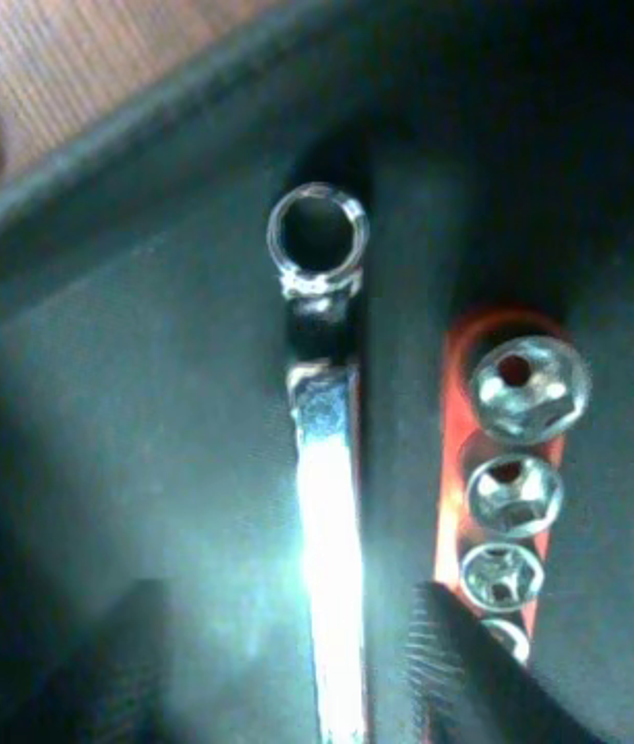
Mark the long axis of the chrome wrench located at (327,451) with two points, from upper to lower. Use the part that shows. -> (316,184) and (340,743)
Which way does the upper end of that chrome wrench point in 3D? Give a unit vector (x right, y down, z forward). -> (-0.05, -0.96, -0.27)
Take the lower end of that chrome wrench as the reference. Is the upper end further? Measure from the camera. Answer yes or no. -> No.
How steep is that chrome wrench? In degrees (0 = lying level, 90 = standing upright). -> 2 degrees.
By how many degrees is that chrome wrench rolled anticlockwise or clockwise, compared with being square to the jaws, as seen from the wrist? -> Anticlockwise by 4 degrees.
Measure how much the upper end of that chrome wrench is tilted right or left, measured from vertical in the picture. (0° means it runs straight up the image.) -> Left by 3 degrees.
